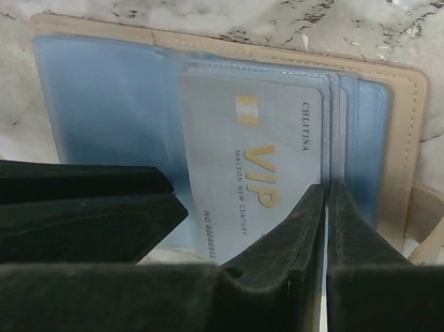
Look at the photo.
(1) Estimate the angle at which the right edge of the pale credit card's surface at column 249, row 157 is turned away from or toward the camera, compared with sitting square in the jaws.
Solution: 15 deg toward.
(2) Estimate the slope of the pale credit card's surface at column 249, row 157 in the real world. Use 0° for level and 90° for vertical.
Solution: 3 deg.
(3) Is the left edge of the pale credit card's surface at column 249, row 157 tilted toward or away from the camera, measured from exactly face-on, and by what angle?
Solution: 30 deg away.
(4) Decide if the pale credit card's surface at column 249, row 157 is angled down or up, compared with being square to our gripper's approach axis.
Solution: Up.
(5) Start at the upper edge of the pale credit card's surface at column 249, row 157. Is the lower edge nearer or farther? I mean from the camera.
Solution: Farther.
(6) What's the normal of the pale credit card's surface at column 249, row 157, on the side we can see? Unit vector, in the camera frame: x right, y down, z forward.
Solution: [-0.50, 0.42, -0.76]
